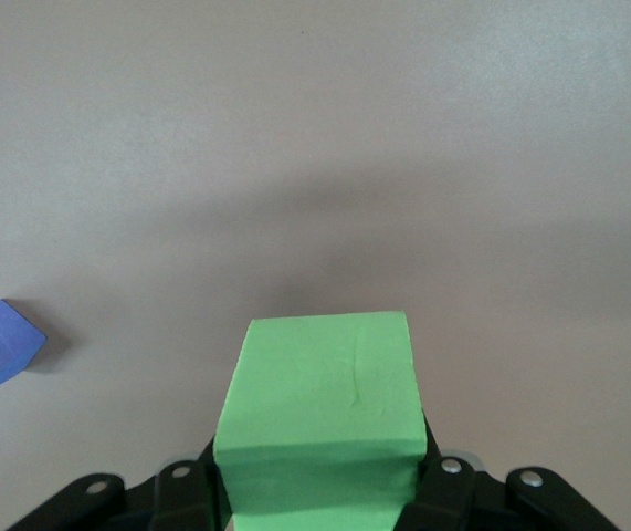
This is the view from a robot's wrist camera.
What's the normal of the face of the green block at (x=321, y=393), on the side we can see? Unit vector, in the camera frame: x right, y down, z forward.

[-0.09, -0.91, -0.41]

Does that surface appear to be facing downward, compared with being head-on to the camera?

No

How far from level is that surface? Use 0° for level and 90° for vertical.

84 deg

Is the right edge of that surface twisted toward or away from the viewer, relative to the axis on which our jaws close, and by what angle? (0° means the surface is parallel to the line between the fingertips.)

Toward by 2 deg

